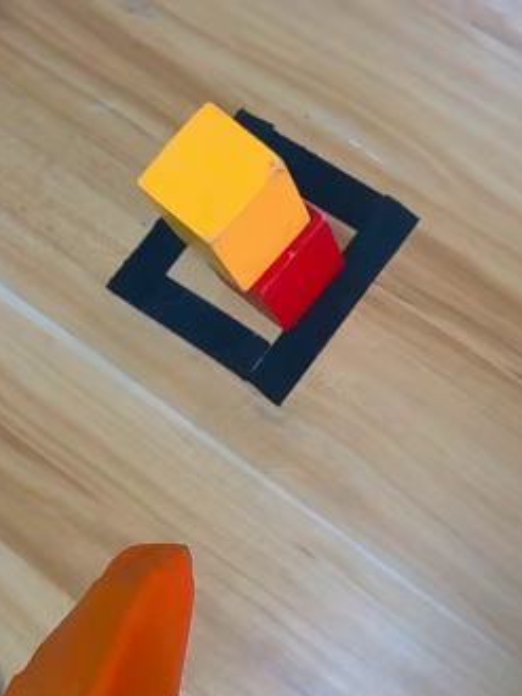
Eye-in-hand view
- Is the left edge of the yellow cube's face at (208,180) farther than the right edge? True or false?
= True.
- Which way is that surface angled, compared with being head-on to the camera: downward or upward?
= Up.
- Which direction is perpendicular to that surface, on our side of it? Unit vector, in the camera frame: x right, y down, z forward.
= (-0.29, -0.33, -0.90)
